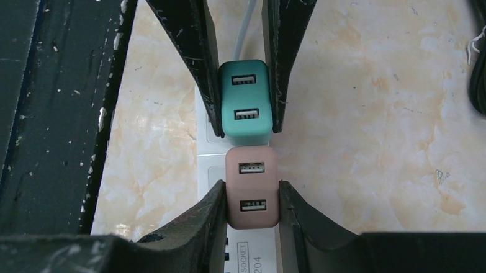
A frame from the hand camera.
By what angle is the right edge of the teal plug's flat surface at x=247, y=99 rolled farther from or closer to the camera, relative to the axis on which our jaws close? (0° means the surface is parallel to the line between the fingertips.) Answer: 0 degrees
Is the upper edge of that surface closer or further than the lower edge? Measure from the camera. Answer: further
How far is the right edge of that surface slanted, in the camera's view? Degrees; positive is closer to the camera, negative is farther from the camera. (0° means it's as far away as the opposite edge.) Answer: 3
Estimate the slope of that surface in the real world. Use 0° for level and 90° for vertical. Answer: 3 degrees
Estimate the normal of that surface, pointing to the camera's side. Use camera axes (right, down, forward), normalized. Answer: x=-0.07, y=-0.16, z=-0.99
